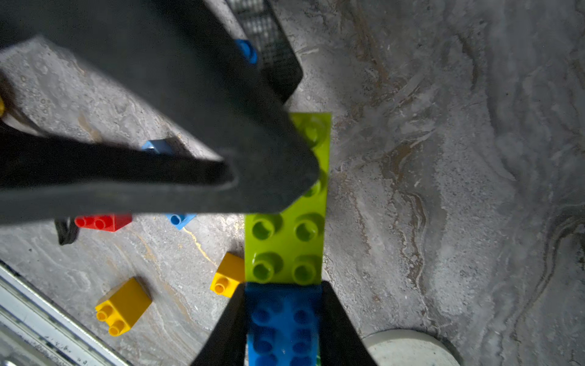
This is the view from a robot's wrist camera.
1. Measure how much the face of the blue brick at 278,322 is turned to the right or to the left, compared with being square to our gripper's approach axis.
1 degree to the right
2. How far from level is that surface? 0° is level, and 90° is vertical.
4 degrees
